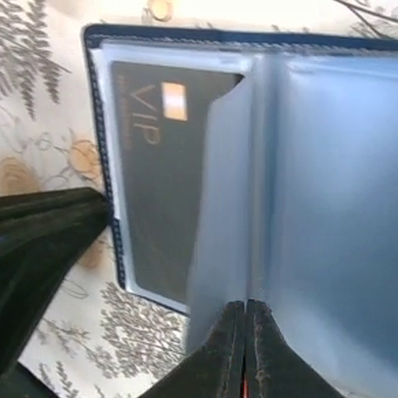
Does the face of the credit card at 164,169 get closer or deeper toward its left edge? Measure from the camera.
Deeper.
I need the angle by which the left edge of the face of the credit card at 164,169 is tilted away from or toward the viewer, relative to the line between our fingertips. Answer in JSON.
{"direction": "away", "degrees": 32}
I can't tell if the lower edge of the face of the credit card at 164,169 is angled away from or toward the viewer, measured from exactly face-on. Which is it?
Away.
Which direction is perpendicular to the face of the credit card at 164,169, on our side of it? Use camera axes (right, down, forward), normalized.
x=-0.61, y=0.28, z=-0.74
